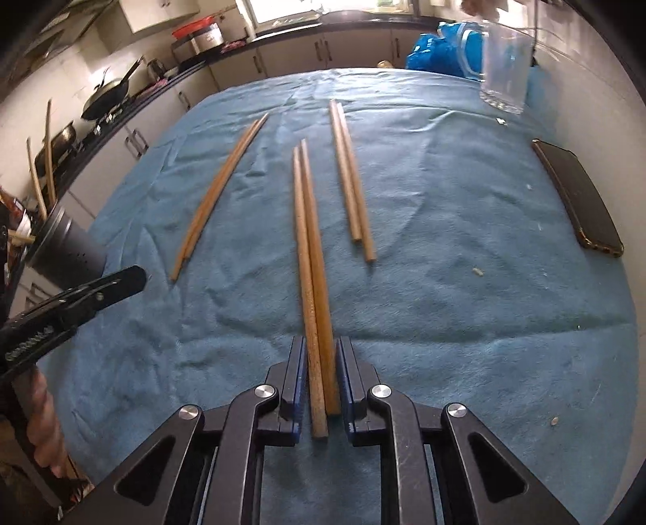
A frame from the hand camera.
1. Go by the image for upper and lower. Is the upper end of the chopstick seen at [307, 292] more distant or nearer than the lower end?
more distant
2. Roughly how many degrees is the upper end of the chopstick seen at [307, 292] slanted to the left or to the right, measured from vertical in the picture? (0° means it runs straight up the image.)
to the left by 5 deg
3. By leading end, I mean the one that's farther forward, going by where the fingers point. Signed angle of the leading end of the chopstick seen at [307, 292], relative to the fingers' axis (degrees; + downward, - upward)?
-45
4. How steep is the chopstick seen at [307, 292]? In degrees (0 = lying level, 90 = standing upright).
1 deg
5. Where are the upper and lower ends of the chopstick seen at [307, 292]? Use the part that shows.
[295, 147] and [322, 437]
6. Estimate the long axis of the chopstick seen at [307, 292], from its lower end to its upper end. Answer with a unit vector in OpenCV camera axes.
(-0.11, -0.82, 0.56)
